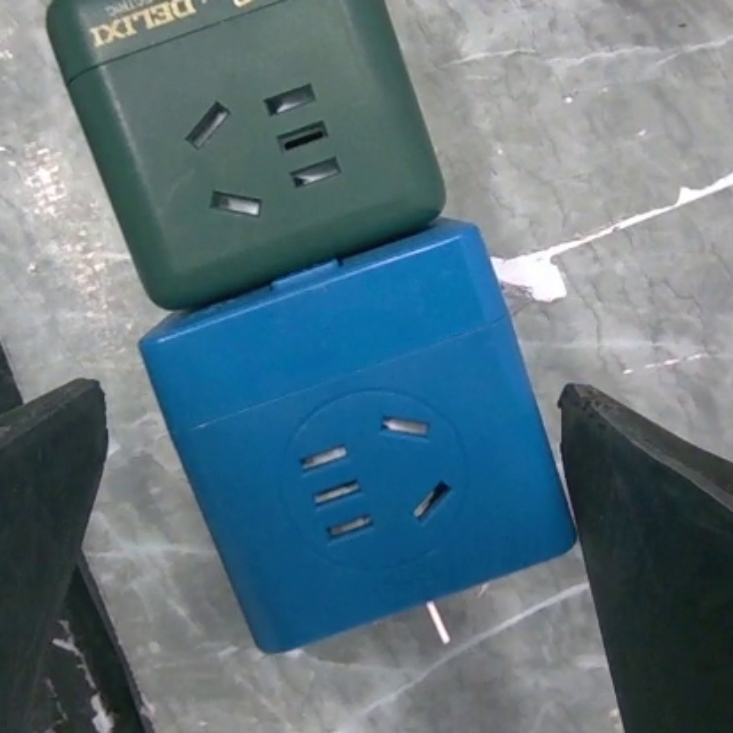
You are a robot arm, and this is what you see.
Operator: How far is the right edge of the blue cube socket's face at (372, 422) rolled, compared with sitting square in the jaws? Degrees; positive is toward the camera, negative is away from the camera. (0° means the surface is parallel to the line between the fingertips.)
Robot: -3
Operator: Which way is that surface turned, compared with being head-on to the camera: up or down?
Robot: Down
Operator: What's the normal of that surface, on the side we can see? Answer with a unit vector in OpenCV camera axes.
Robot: x=0.05, y=0.22, z=-0.97
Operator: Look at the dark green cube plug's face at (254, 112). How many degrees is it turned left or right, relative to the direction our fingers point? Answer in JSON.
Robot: {"direction": "right", "degrees": 2}
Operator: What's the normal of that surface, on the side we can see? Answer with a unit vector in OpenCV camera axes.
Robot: x=0.03, y=0.17, z=-0.98
